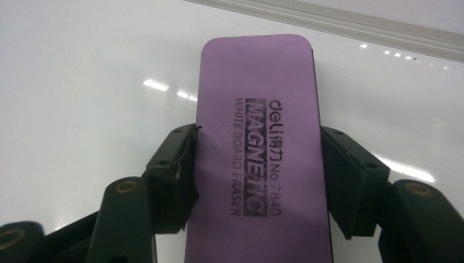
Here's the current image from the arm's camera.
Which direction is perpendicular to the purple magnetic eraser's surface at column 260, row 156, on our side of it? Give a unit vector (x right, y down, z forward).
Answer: (-0.09, -0.25, -0.96)
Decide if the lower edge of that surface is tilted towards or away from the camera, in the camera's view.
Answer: Towards
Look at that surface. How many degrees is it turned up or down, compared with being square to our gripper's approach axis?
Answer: Up by 32 degrees
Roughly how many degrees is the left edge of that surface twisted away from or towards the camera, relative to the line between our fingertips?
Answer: Away by 6 degrees
